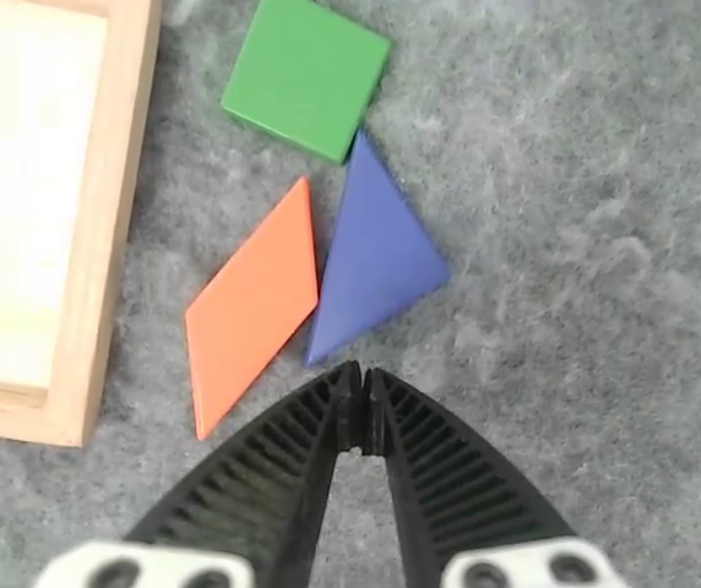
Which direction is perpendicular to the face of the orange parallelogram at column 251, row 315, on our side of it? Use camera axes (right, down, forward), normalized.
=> x=-0.03, y=0.03, z=-1.00
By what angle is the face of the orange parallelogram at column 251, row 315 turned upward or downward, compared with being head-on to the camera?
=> 4 degrees down.
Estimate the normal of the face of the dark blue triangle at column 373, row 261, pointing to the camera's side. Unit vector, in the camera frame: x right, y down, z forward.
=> x=-0.01, y=0.03, z=-1.00
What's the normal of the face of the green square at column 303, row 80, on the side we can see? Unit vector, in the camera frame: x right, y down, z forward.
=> x=0.02, y=0.10, z=-1.00
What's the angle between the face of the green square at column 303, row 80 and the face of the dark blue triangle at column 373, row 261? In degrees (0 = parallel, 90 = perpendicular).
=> 4 degrees.
